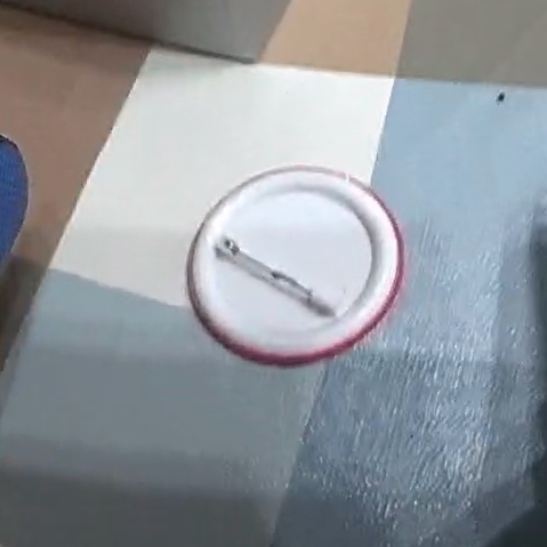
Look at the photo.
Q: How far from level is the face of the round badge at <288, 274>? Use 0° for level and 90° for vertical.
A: 2 deg.
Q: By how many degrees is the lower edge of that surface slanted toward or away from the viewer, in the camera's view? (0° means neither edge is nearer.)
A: 22 deg toward.
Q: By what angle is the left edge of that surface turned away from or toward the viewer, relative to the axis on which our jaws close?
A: 8 deg away.
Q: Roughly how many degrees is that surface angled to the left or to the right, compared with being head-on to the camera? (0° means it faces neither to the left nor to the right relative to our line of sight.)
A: 10 deg left.
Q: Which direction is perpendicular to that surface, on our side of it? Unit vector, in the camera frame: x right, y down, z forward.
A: (-0.18, -0.37, -0.91)
